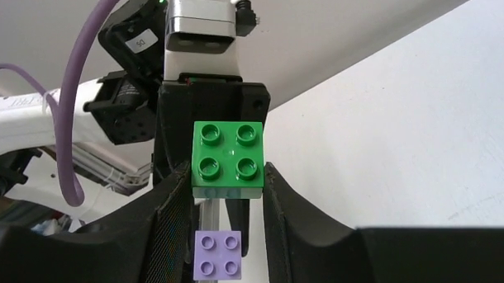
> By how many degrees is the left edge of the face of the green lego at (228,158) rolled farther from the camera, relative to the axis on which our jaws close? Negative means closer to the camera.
-1
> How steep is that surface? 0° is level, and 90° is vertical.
43 degrees
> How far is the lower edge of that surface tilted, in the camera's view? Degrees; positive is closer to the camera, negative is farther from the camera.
17
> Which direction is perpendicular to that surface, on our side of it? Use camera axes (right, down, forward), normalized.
x=0.05, y=-0.34, z=-0.94
